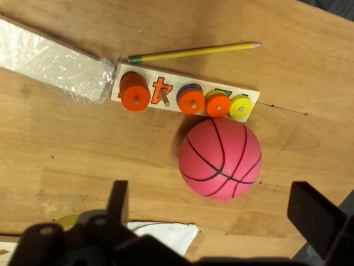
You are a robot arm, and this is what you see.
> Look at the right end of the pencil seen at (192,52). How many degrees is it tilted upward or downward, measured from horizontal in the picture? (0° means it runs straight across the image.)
Up by 7 degrees
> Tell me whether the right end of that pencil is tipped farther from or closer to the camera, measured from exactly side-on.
Farther
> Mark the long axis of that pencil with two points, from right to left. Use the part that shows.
(261,44) and (127,60)
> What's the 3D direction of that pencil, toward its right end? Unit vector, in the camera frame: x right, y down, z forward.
(0.97, -0.14, 0.19)
